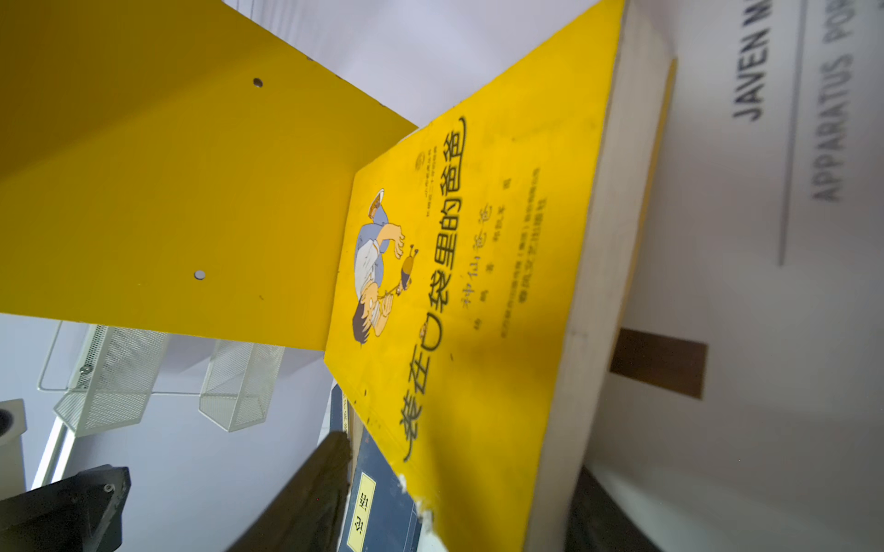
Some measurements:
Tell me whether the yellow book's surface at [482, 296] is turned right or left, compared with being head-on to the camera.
Left.
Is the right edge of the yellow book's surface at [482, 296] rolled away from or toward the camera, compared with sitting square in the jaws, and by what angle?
Toward by 58 degrees.
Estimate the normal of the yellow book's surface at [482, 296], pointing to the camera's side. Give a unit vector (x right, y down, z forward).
(-0.84, -0.17, -0.52)
